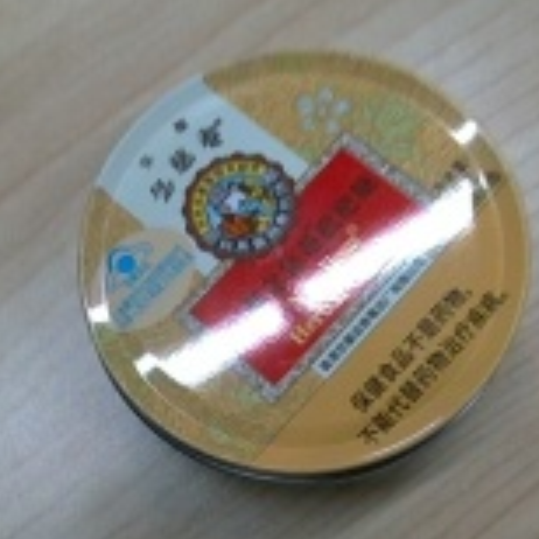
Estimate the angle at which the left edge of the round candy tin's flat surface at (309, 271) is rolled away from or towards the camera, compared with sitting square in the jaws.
8 degrees away from the camera.

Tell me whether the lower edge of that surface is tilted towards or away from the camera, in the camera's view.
Towards the camera.

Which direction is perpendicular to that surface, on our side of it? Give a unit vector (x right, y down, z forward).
[-0.02, -0.36, -0.93]

